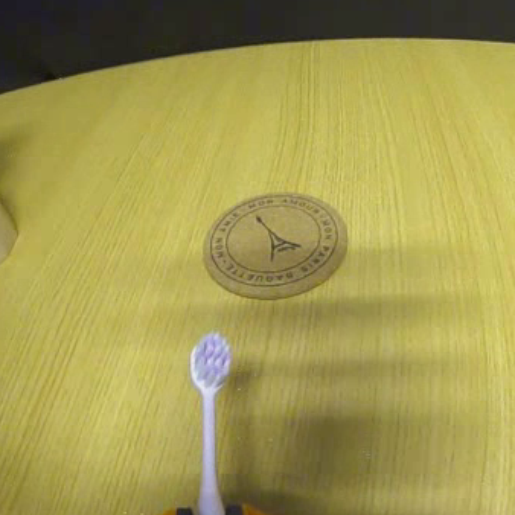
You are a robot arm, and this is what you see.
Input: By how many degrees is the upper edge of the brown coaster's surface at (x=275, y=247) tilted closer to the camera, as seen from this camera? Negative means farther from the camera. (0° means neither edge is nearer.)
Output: -42
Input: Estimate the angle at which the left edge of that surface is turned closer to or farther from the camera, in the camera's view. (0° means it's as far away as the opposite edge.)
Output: farther from the camera by 12 degrees
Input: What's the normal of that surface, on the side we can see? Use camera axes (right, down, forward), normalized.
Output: (-0.19, -0.64, -0.75)
